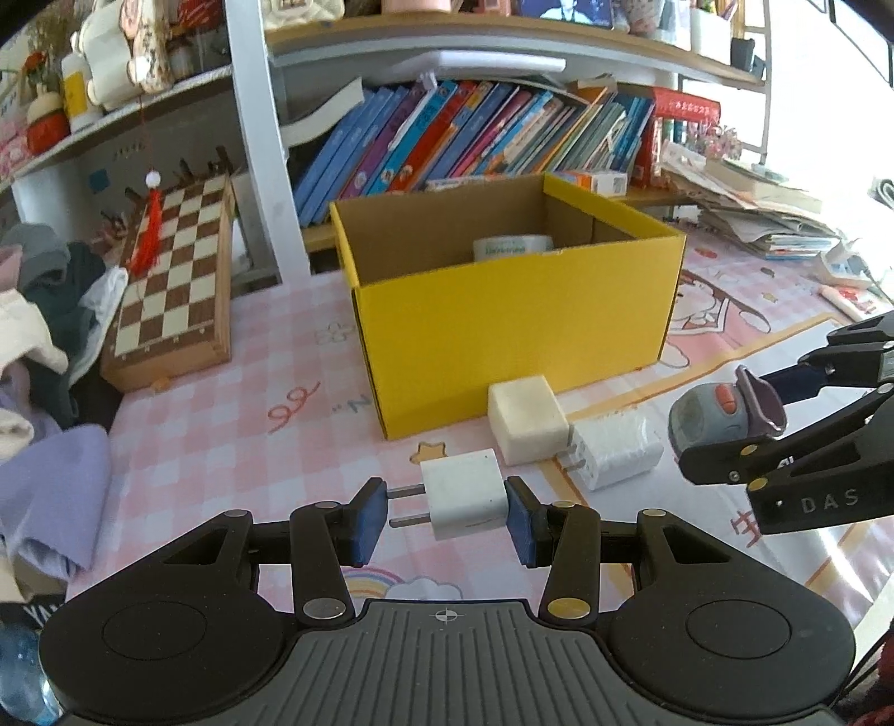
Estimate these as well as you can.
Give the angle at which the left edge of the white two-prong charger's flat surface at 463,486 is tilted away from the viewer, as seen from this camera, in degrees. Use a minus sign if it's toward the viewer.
3
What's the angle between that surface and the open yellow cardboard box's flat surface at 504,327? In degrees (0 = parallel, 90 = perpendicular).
84 degrees
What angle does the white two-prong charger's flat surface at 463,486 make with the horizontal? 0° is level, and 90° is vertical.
7 degrees
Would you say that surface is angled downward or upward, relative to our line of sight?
Up
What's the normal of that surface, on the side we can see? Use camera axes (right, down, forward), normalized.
x=-0.08, y=-0.71, z=-0.70
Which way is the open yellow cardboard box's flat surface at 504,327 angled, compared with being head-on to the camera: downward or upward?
Down
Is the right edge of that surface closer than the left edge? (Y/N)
N
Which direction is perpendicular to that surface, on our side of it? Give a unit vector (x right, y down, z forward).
x=0.30, y=0.57, z=-0.76
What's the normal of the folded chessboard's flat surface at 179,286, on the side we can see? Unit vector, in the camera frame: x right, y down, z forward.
x=0.06, y=-0.47, z=-0.88
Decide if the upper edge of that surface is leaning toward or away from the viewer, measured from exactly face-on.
Away
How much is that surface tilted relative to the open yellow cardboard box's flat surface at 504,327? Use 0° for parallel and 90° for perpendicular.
65 degrees
